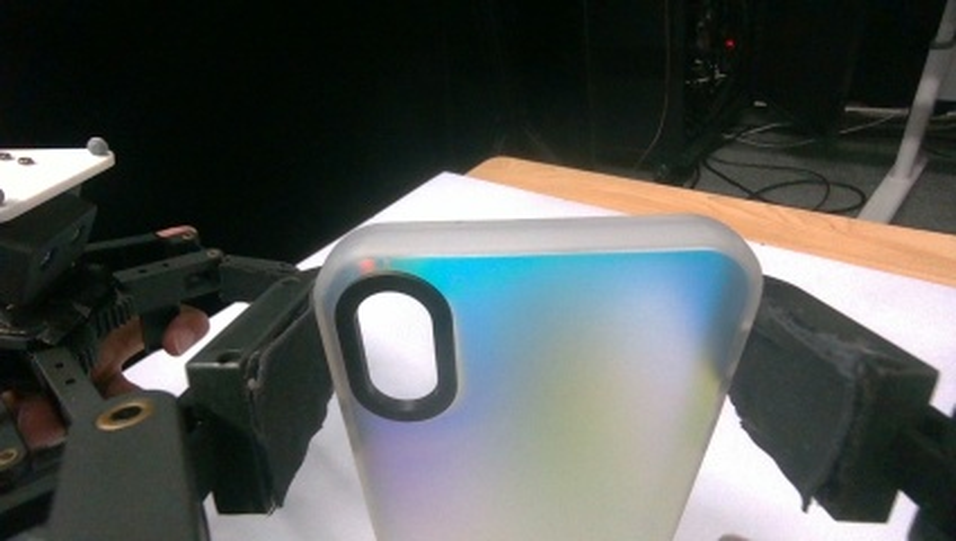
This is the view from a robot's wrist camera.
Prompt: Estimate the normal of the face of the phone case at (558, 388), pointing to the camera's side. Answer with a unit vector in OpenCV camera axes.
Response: (0.02, 0.47, -0.88)

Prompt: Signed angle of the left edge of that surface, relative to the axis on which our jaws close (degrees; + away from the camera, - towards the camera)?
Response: -1

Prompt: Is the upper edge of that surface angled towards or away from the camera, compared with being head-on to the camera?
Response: Towards

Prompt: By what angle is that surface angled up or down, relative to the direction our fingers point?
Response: 10 deg down

